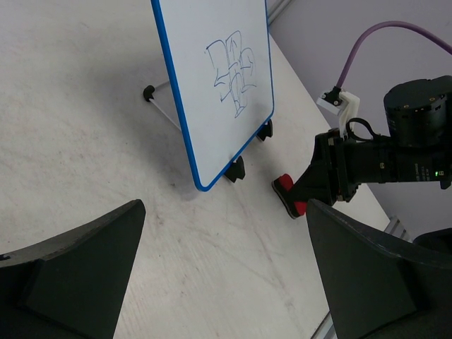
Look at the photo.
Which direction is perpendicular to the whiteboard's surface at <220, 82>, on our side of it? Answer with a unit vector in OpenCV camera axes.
x=0.90, y=0.07, z=-0.43
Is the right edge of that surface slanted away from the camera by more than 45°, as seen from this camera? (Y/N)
Y
